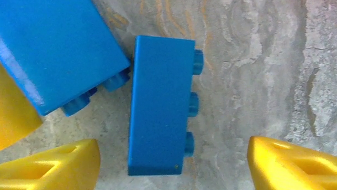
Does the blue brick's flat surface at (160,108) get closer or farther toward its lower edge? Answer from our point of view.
Farther.
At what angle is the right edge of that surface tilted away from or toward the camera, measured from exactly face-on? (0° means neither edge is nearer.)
8° away from the camera.
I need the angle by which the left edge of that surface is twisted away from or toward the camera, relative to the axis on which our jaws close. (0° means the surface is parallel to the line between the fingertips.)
10° toward the camera.
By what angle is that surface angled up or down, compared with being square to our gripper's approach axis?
18° up.
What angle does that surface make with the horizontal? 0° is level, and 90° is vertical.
0°.
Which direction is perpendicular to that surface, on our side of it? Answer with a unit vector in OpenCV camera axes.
(0.17, 0.25, -0.95)
